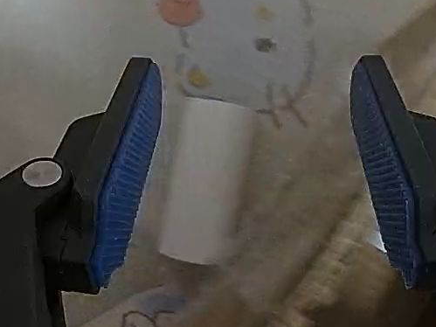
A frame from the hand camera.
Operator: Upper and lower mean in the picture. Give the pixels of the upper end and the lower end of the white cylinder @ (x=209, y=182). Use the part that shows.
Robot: (x=224, y=101) and (x=193, y=263)
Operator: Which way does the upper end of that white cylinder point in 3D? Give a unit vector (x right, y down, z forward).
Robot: [0.18, -0.98, 0.00]
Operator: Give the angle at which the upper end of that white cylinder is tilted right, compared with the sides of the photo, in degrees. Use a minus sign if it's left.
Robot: 11
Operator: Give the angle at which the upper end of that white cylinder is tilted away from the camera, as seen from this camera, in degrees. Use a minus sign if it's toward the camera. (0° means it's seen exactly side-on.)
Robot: -3
